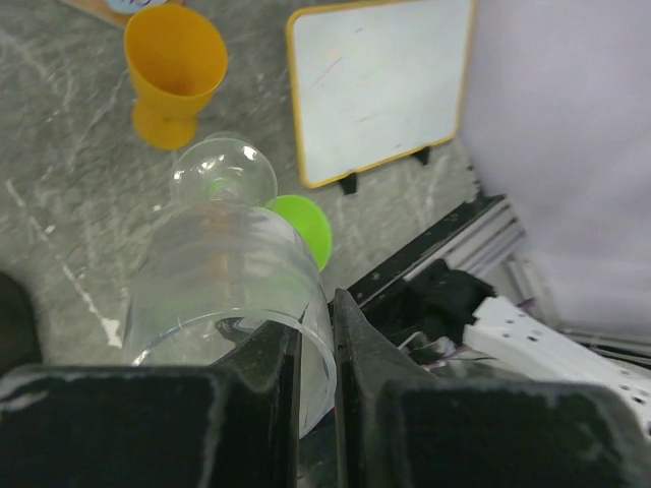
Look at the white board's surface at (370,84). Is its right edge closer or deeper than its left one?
deeper

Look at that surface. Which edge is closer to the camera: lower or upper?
the upper edge

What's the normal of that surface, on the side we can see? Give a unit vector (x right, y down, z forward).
x=0.56, y=0.46, z=-0.69

